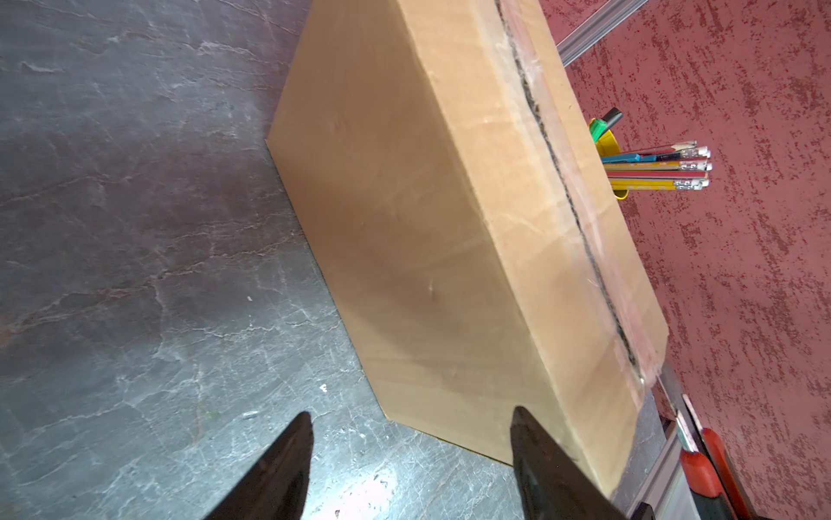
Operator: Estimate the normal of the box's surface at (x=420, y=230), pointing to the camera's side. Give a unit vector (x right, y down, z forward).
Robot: [-0.72, 0.36, -0.60]
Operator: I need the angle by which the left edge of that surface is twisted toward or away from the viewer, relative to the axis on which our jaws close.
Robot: Away from the viewer by 47°
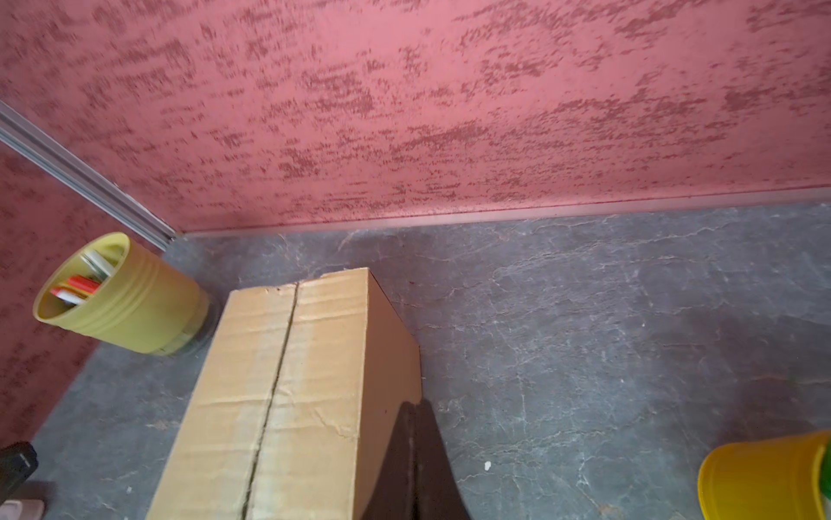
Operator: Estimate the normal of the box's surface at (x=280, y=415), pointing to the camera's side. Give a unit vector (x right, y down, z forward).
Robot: [-0.24, -0.56, -0.79]
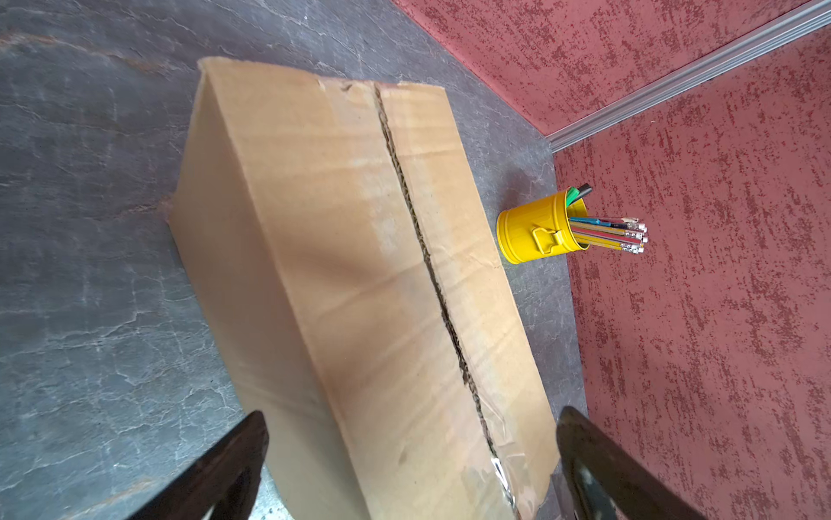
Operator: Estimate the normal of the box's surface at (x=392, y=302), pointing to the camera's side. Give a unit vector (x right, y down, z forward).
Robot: [0.66, -0.19, -0.72]
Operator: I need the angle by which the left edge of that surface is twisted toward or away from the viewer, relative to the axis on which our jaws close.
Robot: Toward the viewer by 40°
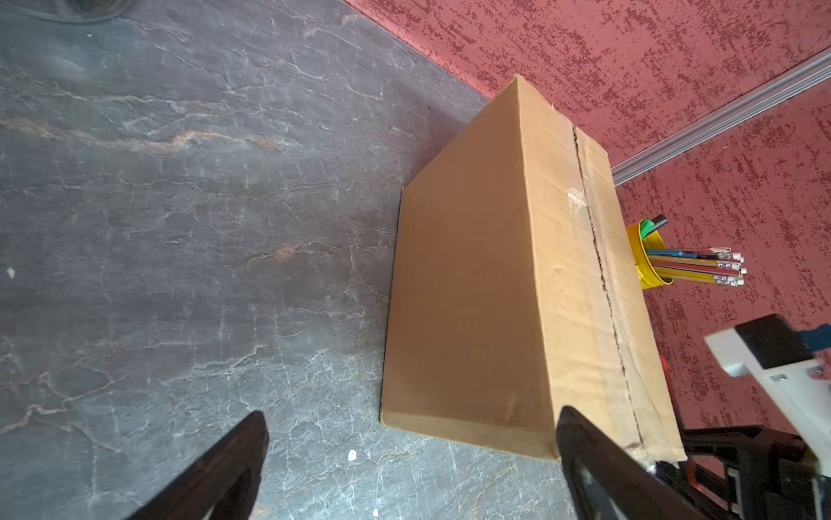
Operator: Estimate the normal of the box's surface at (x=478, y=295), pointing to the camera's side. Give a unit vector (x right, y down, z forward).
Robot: [-0.83, -0.29, -0.48]
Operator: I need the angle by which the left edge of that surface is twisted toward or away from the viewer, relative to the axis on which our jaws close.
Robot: Away from the viewer by 57°
